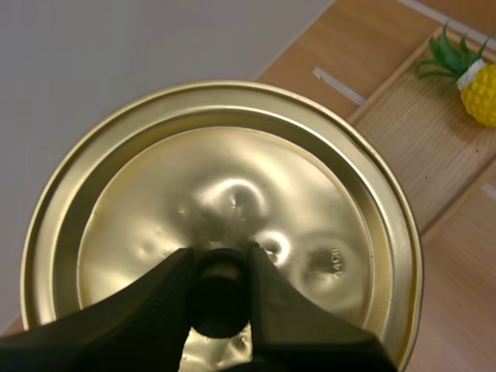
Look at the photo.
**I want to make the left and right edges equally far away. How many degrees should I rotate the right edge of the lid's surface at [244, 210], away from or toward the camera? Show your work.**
Normal (right, down, forward): [-0.04, -0.03, -1.00]
Result: Turn it 3° away from the camera

